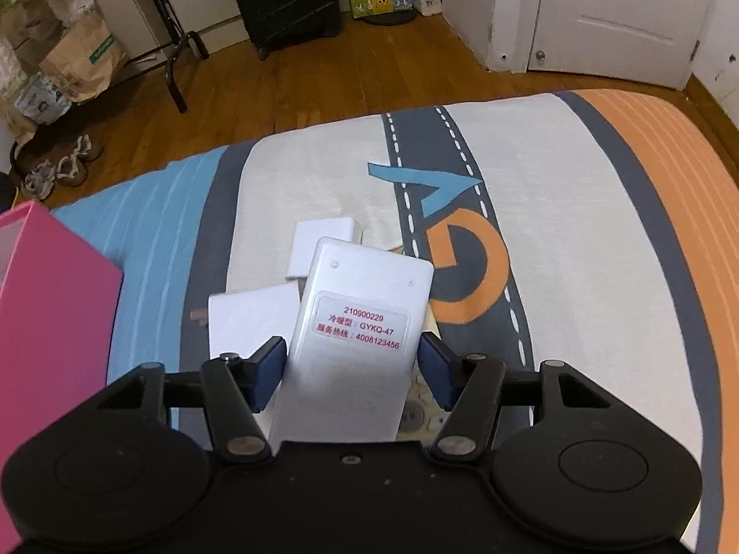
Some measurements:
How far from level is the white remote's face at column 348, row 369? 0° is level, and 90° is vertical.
21°.
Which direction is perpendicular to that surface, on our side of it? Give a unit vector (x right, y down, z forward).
x=0.01, y=-0.15, z=-0.99
